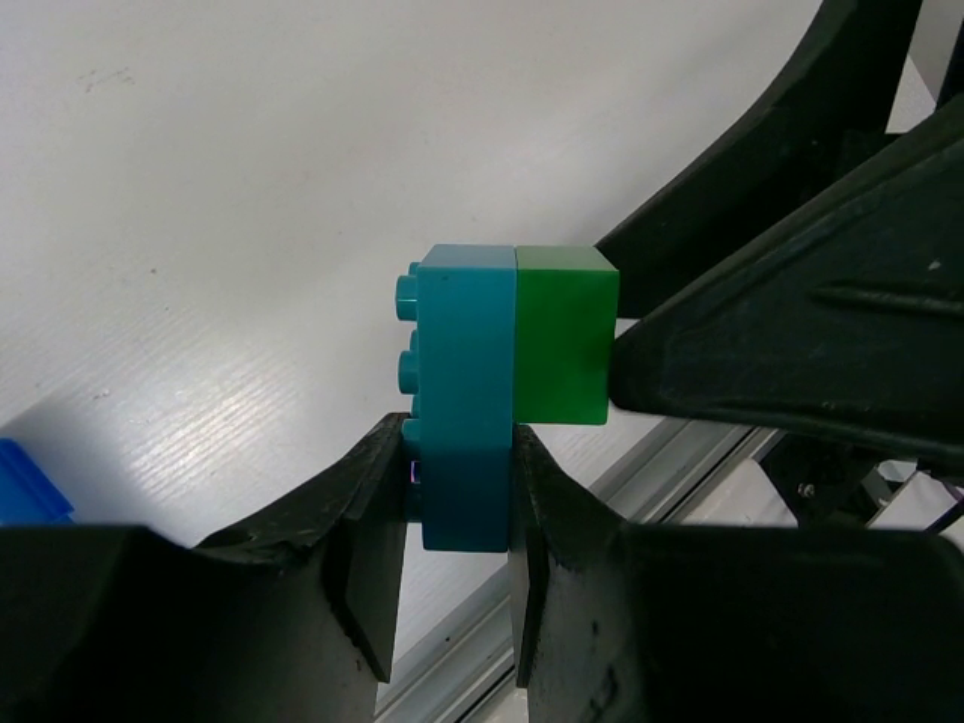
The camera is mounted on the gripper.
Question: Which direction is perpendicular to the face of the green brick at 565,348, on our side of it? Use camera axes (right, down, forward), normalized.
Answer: [0.02, 0.30, -0.96]

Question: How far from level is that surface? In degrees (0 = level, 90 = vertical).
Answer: 24 degrees

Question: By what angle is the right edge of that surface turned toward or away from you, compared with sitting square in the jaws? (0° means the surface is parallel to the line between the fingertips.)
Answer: Away from me by 2 degrees

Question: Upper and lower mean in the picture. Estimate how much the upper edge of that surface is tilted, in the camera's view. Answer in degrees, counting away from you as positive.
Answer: -16

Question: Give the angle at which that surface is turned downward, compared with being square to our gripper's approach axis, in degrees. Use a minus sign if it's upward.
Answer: -33

